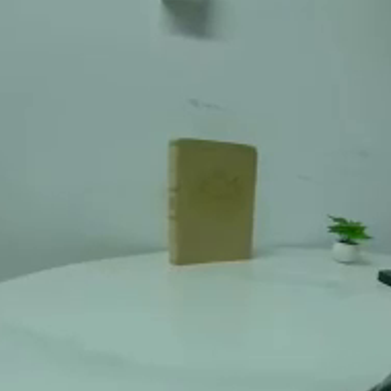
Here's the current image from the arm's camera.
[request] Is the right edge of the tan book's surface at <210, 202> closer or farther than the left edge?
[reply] Farther.
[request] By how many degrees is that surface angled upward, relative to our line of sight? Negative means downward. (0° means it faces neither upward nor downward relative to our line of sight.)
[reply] -5
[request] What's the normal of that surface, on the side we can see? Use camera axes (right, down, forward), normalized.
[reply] [0.32, 0.06, -0.95]
